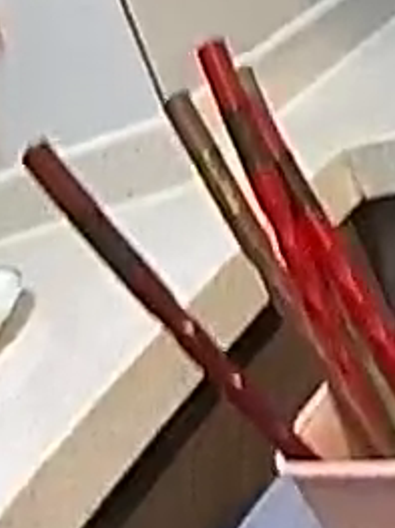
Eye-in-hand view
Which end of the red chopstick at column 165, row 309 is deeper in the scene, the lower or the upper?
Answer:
lower
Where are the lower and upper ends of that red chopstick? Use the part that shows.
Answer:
column 308, row 466 and column 31, row 147
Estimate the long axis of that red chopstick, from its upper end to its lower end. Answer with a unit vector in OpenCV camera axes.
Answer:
(0.66, 0.74, 0.17)
